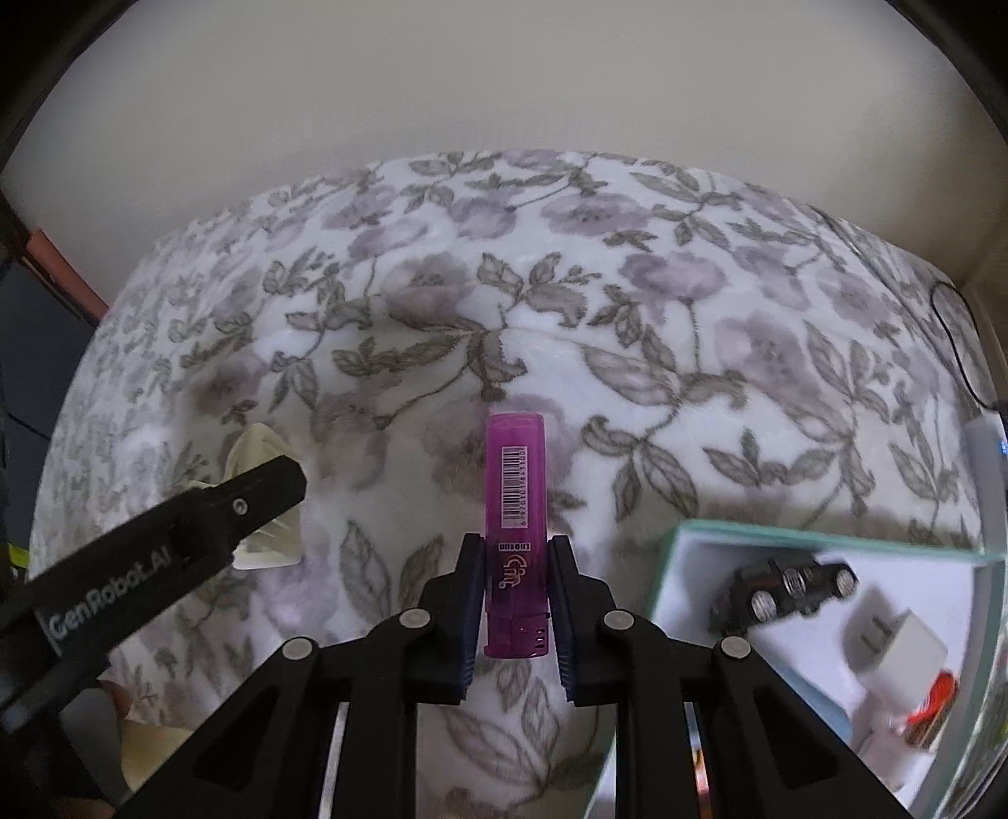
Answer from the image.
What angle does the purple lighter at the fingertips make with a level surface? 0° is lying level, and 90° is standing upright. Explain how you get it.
Ends: upper 516,413; lower 513,658
Axis, lower to upper (right, down, forward): (0.02, -0.92, 0.38)
Up: (-0.15, -0.43, -0.89)
Result: 3°.
